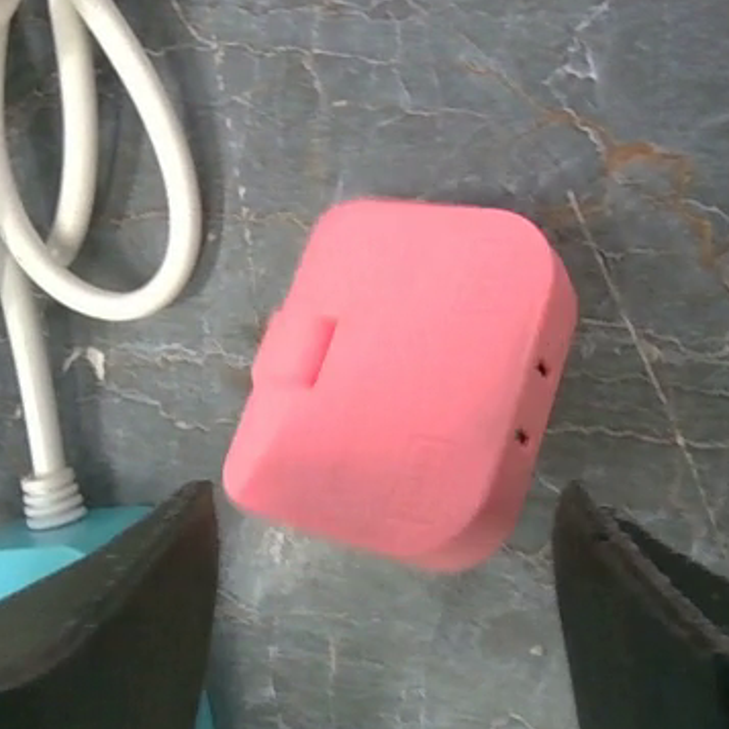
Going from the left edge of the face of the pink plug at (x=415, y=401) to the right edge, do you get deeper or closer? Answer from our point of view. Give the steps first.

Normal (right, down, forward): x=-0.39, y=-0.17, z=-0.90
Result: closer

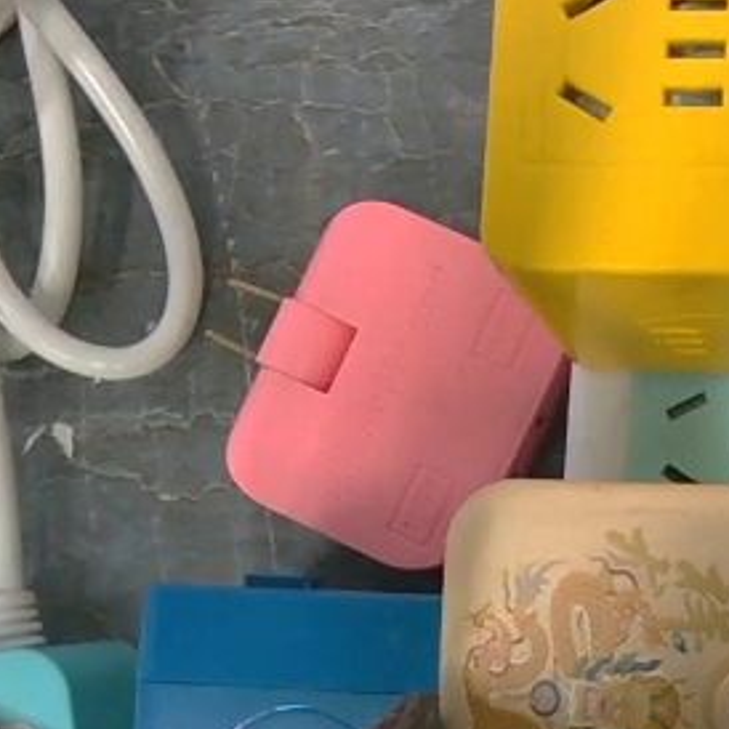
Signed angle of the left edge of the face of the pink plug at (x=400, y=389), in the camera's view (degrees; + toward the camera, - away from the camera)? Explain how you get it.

Normal (right, down, forward): x=-0.34, y=-0.22, z=-0.92
Result: -19

